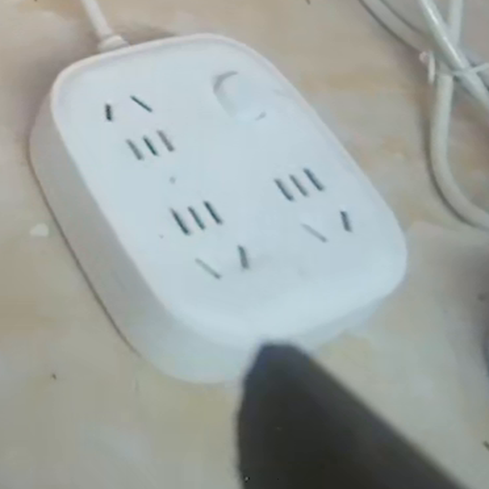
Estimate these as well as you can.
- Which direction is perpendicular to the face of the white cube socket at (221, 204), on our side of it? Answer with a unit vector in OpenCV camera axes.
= (0.44, -0.49, -0.75)
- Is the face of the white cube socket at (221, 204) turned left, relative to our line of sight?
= No.
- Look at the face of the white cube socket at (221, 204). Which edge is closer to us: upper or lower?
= Lower.
